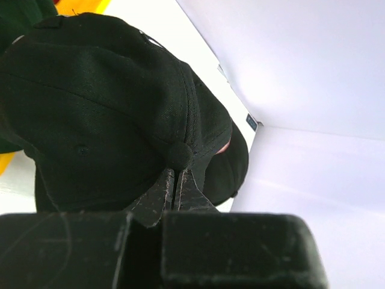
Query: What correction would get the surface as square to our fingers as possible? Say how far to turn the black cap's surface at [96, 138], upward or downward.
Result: Turn it downward by 43°
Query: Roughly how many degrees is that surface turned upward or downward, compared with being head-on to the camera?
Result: Downward by 6°
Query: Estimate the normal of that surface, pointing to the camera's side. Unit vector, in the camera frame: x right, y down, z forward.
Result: [0.08, 0.13, -0.99]
